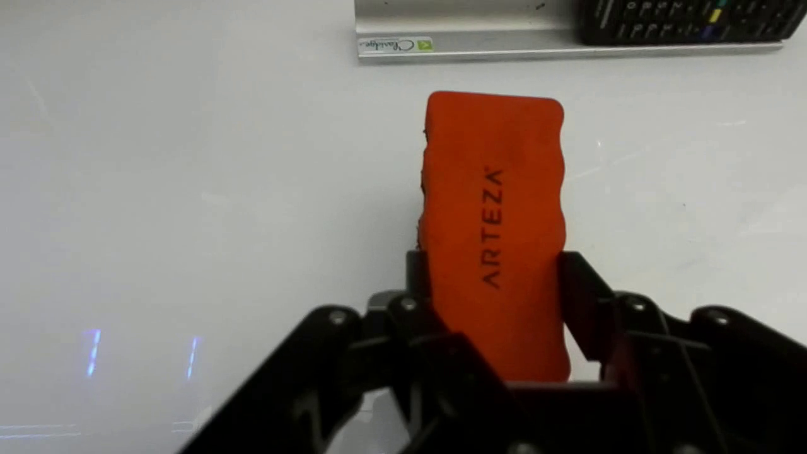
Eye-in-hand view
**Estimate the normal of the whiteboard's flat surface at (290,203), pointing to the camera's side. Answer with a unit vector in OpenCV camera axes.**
[0.07, -0.48, -0.88]

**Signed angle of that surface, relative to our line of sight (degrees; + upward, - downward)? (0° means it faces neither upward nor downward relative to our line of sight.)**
32

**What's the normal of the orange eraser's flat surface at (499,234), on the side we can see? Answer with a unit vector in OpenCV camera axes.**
[0.04, -0.22, -0.97]

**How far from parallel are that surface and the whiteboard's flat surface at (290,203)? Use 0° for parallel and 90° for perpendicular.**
16 degrees

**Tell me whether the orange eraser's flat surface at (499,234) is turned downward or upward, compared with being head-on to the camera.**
Up

